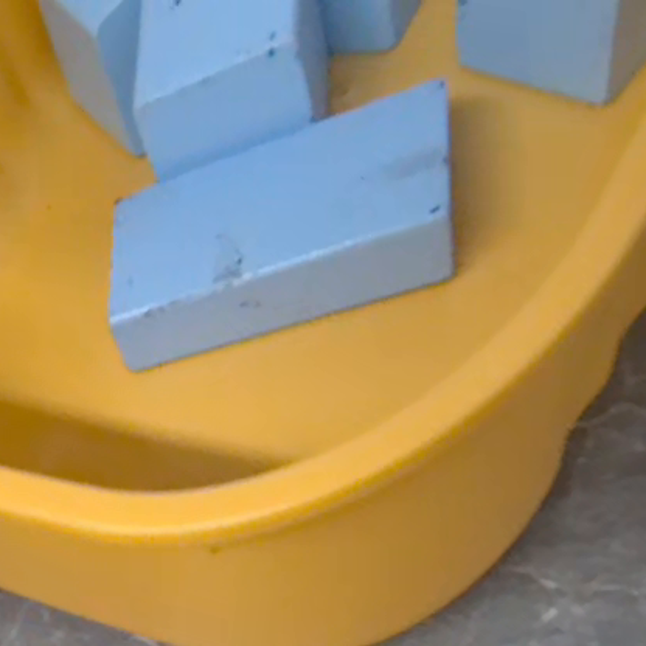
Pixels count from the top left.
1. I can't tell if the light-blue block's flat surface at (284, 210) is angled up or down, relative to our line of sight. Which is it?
up
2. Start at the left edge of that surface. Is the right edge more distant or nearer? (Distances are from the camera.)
nearer
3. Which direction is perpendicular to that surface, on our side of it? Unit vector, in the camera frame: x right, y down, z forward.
[-0.21, -0.64, -0.74]
